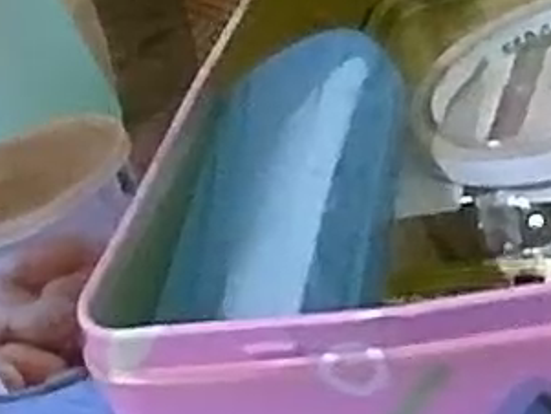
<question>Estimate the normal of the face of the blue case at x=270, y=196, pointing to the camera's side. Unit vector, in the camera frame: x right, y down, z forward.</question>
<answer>[-0.36, -0.75, -0.56]</answer>
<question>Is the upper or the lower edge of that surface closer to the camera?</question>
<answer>Lower</answer>
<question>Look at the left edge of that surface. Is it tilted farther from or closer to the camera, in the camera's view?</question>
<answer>Farther</answer>
